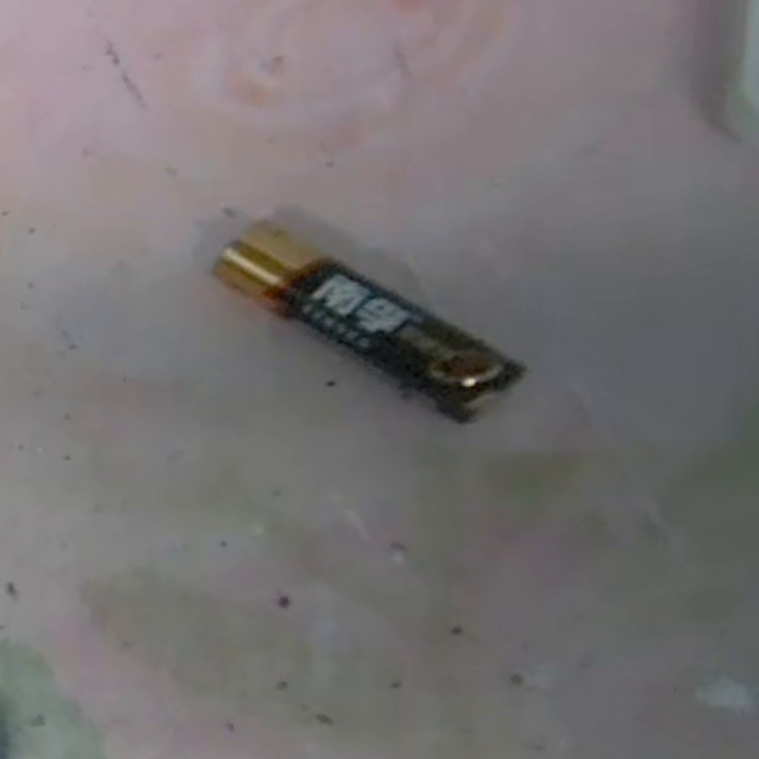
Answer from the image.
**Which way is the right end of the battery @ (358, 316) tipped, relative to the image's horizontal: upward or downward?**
Downward

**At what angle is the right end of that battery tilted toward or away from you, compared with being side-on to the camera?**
Toward me by 14°

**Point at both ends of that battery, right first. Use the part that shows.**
(497, 397) and (231, 242)

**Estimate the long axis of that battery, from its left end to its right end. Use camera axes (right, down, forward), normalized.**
x=0.75, y=0.63, z=-0.20

